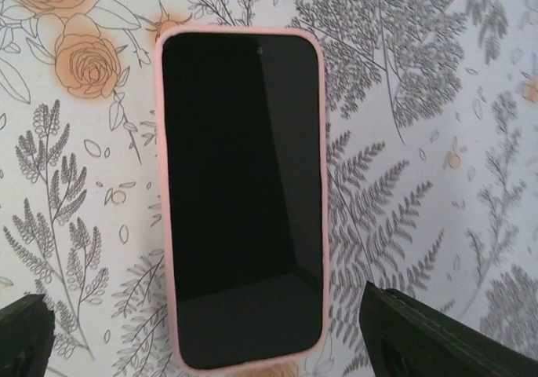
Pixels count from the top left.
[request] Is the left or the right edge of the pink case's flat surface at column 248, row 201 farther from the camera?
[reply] Right.
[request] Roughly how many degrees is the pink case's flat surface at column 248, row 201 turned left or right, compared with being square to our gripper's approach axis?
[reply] 15 degrees right.
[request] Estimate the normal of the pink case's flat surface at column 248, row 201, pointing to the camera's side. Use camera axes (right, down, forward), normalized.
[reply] x=0.39, y=0.07, z=-0.92
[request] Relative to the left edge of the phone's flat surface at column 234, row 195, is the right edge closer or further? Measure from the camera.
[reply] Further.
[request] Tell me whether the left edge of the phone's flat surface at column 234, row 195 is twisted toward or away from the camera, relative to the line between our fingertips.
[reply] Toward.
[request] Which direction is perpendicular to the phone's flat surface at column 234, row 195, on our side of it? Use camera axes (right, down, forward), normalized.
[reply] x=0.39, y=0.07, z=-0.92
